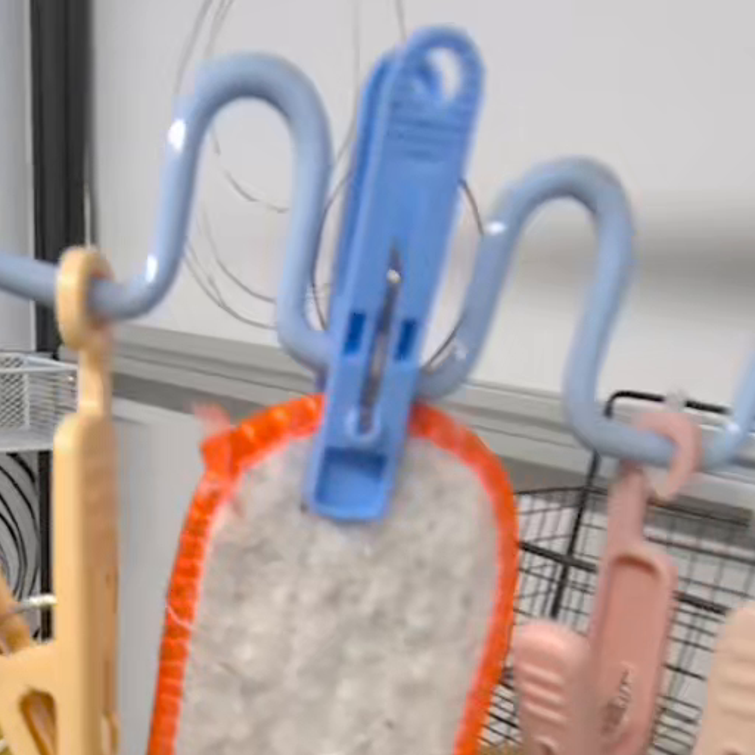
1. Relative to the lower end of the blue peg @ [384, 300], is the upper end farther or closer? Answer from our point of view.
farther
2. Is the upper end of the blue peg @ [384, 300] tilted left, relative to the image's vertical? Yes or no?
no
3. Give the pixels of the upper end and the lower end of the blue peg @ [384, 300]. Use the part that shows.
[422, 26] and [352, 524]
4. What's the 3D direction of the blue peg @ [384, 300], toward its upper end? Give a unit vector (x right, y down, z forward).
(0.12, -0.99, 0.11)
